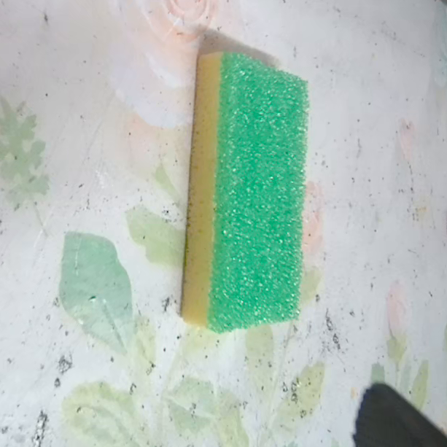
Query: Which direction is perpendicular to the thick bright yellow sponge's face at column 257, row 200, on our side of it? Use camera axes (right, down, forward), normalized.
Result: x=0.78, y=0.08, z=-0.63
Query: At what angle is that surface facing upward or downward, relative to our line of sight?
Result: 5 degrees downward.
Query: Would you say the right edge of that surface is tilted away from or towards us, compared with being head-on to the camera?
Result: Away from us.
